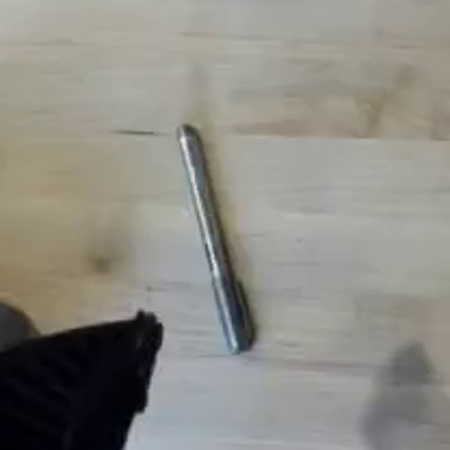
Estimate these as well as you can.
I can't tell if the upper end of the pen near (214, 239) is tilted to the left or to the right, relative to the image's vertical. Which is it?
left
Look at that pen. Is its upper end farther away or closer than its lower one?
farther away
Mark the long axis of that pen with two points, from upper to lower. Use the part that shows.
(184, 123) and (244, 352)
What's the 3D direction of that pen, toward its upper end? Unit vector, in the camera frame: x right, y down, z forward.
x=-0.24, y=-0.91, z=0.33
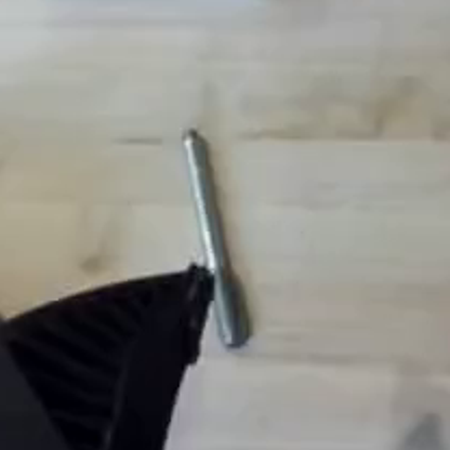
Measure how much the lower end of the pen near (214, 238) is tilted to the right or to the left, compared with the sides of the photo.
right by 13°
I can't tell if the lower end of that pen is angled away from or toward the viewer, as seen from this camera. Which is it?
toward
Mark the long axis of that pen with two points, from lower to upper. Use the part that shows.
(239, 347) and (190, 128)
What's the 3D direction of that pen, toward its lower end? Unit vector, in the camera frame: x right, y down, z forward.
x=0.19, y=0.84, z=-0.51
